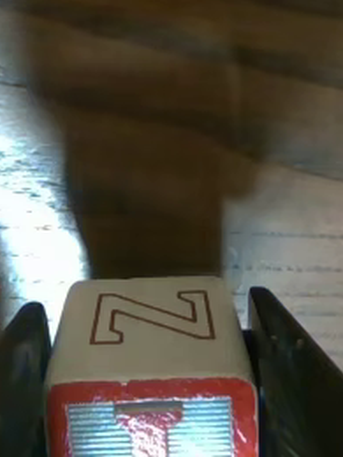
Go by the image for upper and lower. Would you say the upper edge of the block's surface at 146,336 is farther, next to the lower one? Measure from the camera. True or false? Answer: true
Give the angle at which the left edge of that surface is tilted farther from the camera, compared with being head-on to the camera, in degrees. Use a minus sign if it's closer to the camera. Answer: 2
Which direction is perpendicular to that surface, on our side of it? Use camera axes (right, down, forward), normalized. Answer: [-0.01, -0.88, -0.48]
